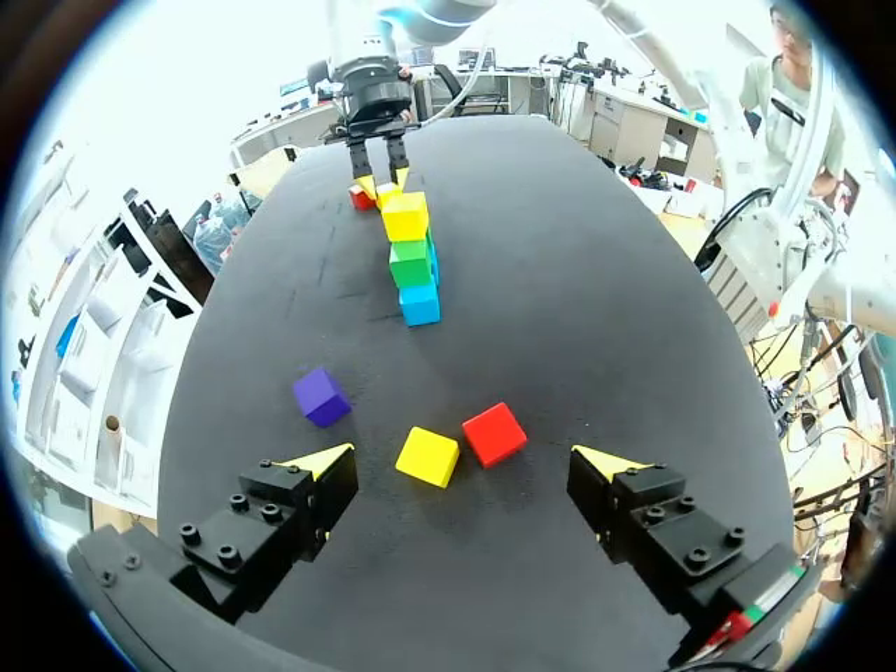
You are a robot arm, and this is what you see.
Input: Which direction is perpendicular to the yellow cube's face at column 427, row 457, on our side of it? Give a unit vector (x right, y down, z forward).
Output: (-0.10, -0.54, -0.84)
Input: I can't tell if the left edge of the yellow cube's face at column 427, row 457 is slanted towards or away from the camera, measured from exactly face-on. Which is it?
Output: away from the camera
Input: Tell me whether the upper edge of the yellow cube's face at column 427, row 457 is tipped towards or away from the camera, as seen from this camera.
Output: away from the camera
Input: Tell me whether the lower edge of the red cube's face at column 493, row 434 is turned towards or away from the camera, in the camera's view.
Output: towards the camera
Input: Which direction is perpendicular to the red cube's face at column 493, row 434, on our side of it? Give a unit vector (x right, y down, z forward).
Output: (-0.12, -0.53, -0.84)
